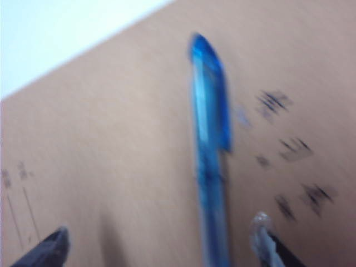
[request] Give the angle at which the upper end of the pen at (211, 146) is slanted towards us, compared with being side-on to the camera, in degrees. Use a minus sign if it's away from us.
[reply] 0
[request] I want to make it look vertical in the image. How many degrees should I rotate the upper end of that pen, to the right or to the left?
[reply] Turn it 1 degree to the right
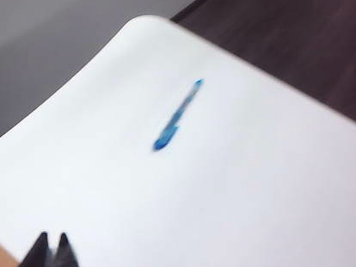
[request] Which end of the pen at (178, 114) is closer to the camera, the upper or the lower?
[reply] The lower end
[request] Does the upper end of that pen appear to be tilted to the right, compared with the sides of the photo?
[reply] Yes
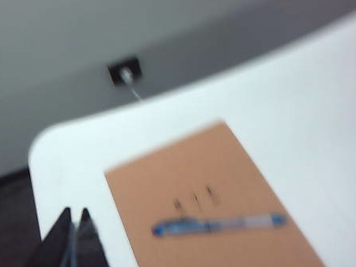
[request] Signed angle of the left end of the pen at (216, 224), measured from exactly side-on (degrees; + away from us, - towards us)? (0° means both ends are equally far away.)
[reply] -4
